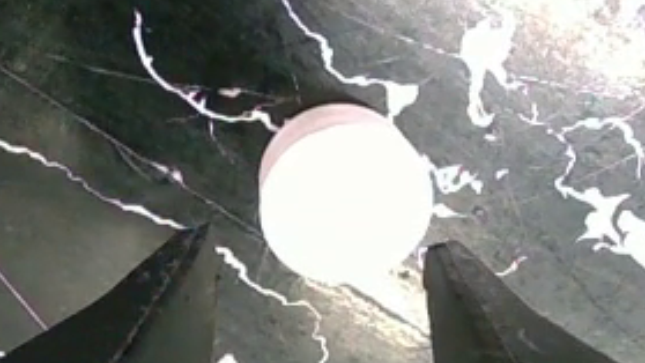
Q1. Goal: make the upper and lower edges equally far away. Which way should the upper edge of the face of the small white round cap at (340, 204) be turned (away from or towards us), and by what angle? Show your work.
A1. Normal (right, down, forward): [0.17, 0.38, -0.91]
Result: Turn it away from us by 24°

